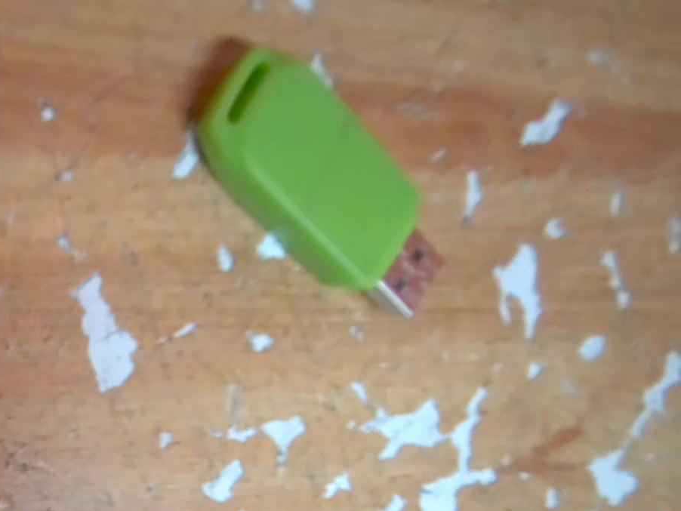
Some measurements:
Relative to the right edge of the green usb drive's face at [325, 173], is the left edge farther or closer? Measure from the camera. closer
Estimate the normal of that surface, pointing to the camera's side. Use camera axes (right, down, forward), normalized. x=0.72, y=-0.03, z=-0.70
